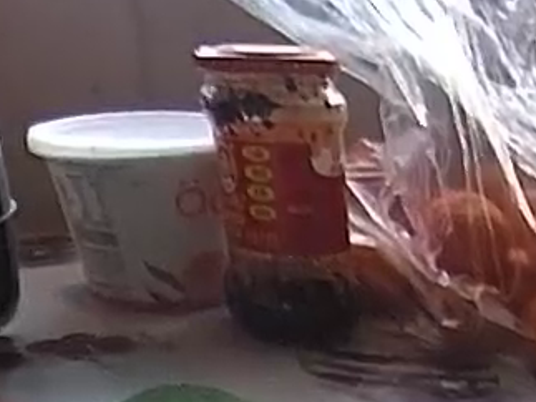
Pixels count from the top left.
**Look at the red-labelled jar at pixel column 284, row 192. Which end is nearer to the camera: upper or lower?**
upper

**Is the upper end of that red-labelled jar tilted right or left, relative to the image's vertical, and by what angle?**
left by 6°

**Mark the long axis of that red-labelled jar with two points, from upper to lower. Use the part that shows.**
column 263, row 44 and column 295, row 342

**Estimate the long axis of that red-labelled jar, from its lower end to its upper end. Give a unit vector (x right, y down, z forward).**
(-0.04, -0.98, -0.21)

